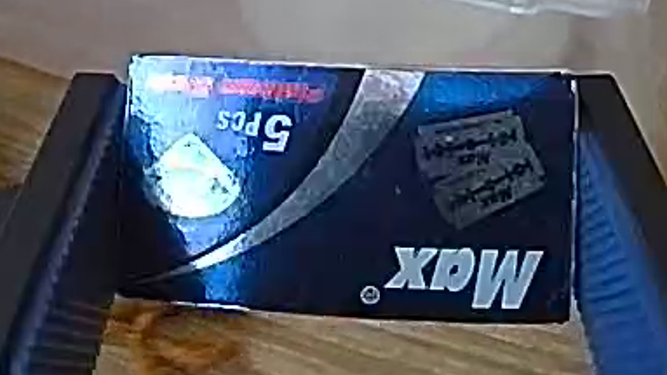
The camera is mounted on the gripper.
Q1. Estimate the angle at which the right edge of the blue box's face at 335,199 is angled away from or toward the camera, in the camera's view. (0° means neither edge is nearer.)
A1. 2 degrees toward.

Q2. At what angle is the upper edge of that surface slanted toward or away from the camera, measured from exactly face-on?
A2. 2 degrees toward.

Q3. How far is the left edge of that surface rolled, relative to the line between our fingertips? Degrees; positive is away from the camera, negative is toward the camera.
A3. 3

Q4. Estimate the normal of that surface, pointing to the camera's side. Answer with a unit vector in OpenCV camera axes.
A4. x=-0.04, y=0.02, z=-1.00

